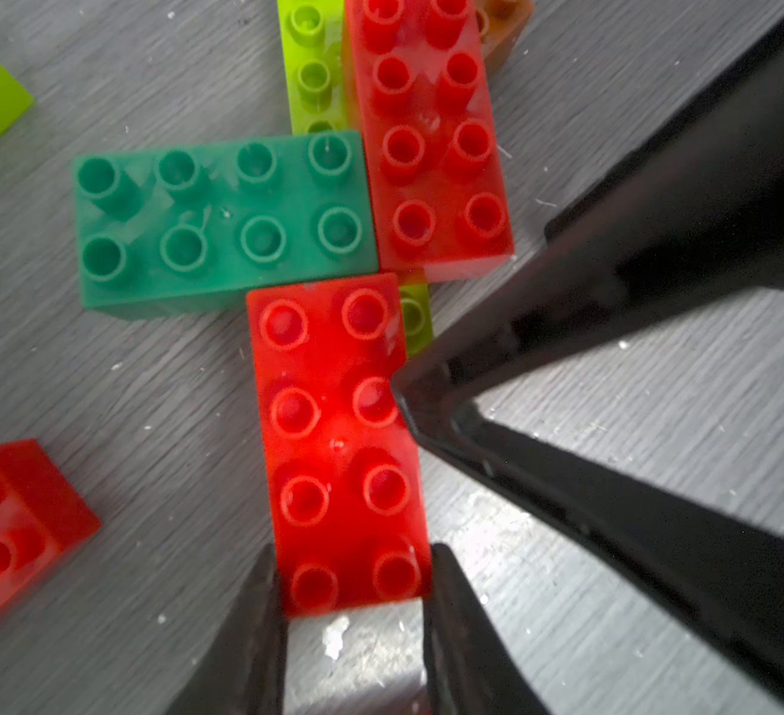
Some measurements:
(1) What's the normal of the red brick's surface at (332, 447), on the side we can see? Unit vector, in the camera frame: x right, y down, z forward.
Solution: x=0.19, y=-0.08, z=-0.98
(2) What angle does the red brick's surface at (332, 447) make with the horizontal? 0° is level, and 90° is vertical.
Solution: 0°
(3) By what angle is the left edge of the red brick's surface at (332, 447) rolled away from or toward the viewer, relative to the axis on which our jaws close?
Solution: 5° toward
